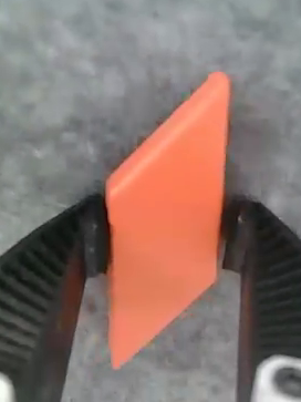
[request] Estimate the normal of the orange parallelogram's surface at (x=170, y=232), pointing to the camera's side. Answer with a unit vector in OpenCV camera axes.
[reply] (0.17, 0.50, -0.85)
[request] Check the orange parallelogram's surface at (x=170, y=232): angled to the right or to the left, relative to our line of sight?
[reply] right
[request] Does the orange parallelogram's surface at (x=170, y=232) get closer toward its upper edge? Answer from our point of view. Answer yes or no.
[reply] yes
